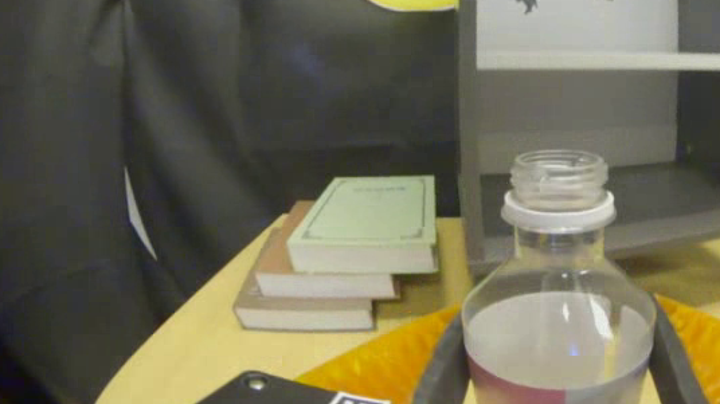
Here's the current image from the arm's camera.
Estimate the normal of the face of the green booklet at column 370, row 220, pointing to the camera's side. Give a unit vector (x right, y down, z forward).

x=-0.11, y=-0.92, z=-0.38

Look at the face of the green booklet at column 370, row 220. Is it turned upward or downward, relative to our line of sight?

Up.

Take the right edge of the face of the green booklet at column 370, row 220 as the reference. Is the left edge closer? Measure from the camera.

No.

